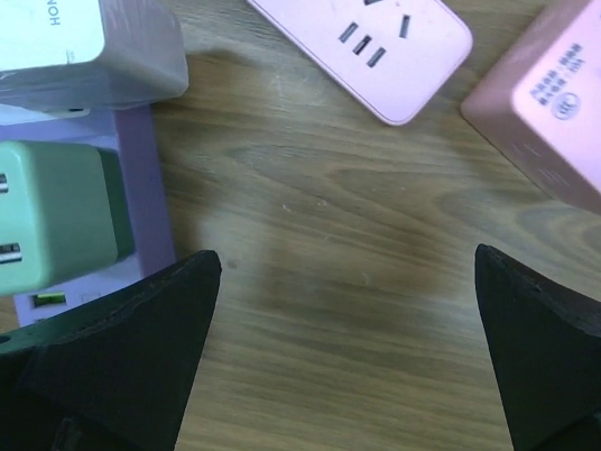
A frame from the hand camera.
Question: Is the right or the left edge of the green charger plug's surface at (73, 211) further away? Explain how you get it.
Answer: Normal (right, down, forward): [0.98, -0.12, -0.15]
Result: Right

